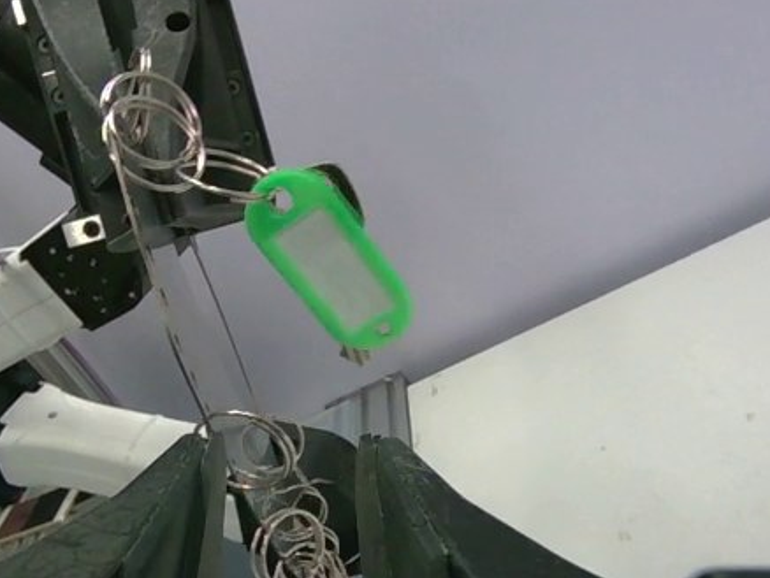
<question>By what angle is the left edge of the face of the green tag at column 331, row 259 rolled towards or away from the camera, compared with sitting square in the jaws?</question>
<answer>away by 9 degrees</answer>
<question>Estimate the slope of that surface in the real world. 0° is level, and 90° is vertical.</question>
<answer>85 degrees</answer>
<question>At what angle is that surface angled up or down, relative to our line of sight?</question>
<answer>down by 20 degrees</answer>
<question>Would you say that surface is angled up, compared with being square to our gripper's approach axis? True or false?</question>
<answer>true</answer>
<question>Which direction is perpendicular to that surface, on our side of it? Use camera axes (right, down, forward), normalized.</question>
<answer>[-0.05, 0.38, -0.92]</answer>
